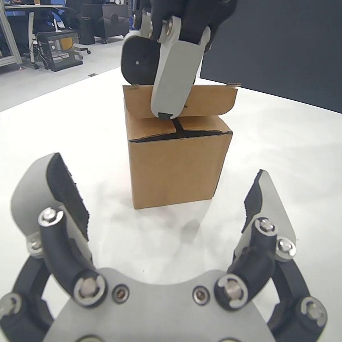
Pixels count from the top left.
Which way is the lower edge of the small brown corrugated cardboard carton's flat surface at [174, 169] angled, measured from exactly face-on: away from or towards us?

away from us

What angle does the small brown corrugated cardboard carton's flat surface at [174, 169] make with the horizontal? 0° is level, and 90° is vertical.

89 degrees

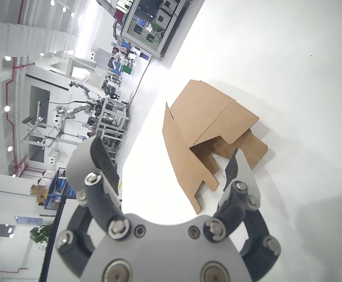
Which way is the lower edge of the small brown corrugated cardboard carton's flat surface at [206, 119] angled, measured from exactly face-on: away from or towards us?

towards us

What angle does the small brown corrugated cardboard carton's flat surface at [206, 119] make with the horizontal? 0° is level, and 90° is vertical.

6 degrees

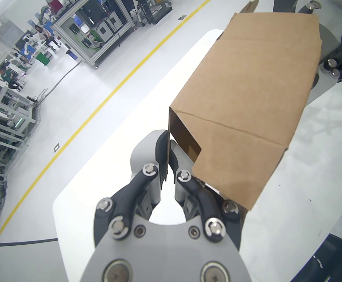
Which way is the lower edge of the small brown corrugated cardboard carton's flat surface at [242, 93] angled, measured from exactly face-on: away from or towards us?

towards us

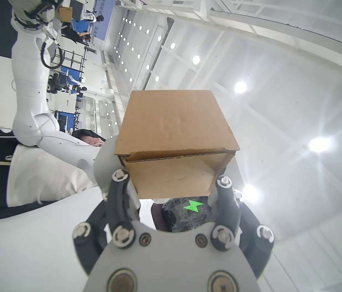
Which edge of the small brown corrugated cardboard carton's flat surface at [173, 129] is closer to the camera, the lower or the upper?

the lower edge

